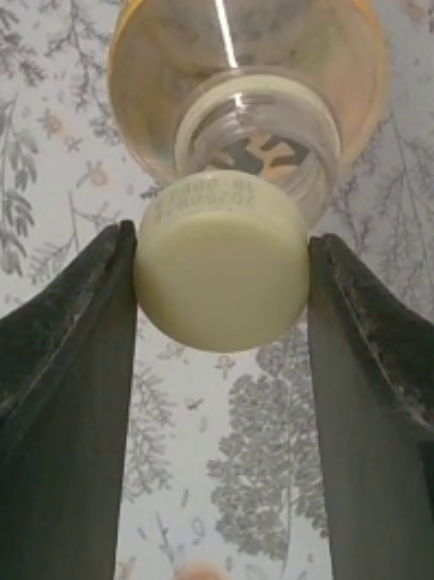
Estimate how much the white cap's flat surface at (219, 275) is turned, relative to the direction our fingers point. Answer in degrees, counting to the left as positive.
-3
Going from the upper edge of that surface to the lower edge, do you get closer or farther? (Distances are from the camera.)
Farther
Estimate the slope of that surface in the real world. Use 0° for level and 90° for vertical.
53°
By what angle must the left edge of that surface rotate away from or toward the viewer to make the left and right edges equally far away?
Turn it away from the viewer by 2°
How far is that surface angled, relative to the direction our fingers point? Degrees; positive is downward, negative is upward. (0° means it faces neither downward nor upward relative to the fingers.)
-25
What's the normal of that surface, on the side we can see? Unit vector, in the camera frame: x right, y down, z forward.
(0.03, 0.57, -0.82)
